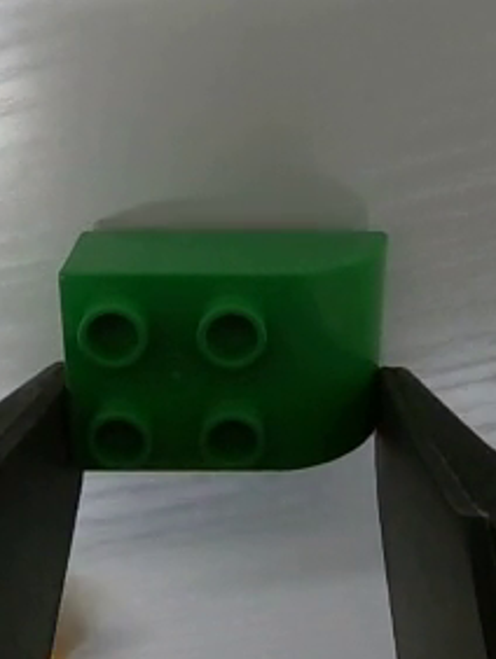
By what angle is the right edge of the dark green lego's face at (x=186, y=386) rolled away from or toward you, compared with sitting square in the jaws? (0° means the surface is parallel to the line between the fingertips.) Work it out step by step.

Normal (right, down, forward): (-0.04, 0.37, -0.93)
Line between the fingertips: (1.00, 0.00, -0.02)
Result: toward by 1°

